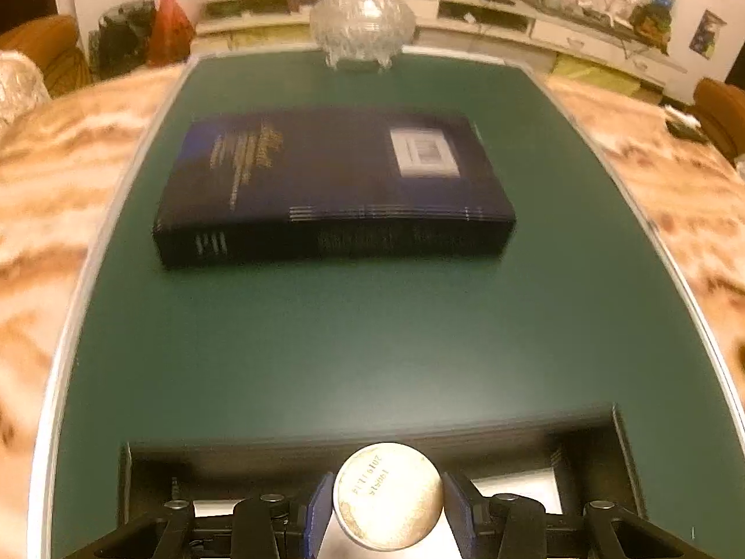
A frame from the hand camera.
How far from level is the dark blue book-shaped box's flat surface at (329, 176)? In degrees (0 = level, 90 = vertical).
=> 1 degree
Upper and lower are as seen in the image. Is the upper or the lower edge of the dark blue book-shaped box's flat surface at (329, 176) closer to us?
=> lower
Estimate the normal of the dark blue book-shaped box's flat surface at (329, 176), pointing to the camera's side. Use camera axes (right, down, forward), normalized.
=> (0.09, -0.63, -0.77)
